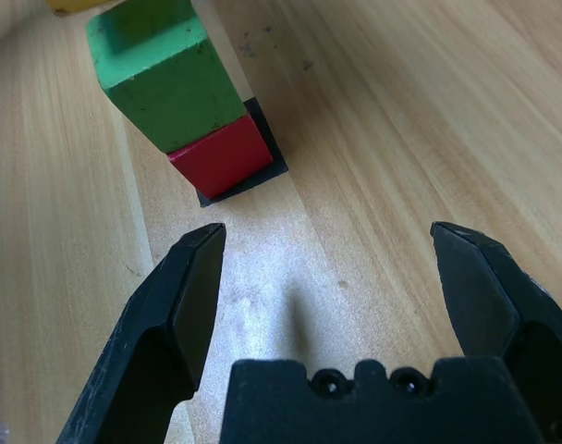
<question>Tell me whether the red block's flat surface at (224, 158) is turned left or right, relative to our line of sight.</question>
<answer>Right.</answer>
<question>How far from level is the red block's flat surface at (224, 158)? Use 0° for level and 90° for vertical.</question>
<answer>88°.</answer>
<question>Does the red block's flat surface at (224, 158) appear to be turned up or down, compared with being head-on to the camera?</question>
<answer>Down.</answer>
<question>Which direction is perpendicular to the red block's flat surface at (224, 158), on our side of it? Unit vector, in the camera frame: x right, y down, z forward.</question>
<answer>x=0.45, y=0.76, z=-0.47</answer>
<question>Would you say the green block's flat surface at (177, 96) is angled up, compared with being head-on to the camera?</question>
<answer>No.</answer>
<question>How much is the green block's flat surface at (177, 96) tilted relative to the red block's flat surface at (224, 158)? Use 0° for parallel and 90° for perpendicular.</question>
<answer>4°.</answer>
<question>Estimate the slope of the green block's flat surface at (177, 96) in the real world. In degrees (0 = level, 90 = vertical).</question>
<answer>87°.</answer>
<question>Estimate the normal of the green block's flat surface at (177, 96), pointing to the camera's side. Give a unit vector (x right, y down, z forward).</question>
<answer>x=0.38, y=0.79, z=-0.48</answer>
